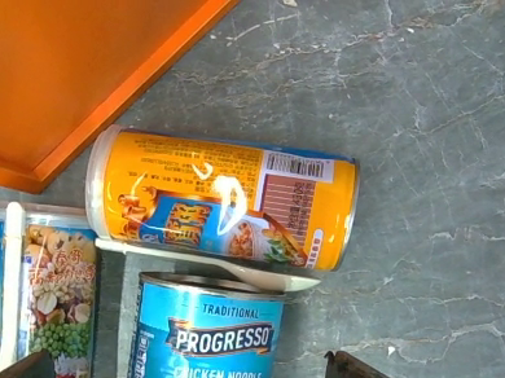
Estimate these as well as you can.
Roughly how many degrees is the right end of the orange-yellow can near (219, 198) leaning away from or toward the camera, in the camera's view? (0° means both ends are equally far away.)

7 degrees toward the camera.

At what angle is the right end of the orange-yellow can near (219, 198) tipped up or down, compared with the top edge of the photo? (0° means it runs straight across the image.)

8 degrees down.

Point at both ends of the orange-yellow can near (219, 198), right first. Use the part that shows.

(353, 216) and (87, 180)

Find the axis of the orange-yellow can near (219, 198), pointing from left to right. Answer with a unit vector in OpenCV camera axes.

x=0.99, y=0.14, z=-0.06

